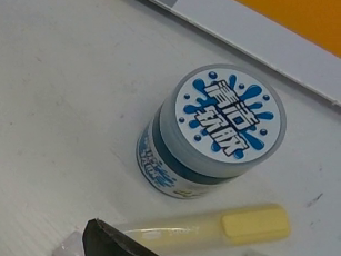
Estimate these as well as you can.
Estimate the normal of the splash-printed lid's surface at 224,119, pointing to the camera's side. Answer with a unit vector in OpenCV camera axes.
(0.32, -0.38, -0.87)
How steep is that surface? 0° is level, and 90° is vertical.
1 degree
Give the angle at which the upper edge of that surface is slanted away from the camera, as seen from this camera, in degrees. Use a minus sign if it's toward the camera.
26
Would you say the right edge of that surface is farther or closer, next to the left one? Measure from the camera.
Farther
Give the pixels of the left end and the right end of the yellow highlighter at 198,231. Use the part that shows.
118,239 and 289,222
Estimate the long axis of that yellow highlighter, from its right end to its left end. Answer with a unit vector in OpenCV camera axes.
(-0.95, 0.11, -0.28)
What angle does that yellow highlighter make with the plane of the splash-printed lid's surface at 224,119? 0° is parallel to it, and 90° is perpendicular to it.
6 degrees
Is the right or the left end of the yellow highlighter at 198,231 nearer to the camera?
Left
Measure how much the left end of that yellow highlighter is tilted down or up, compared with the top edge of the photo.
Down by 6 degrees
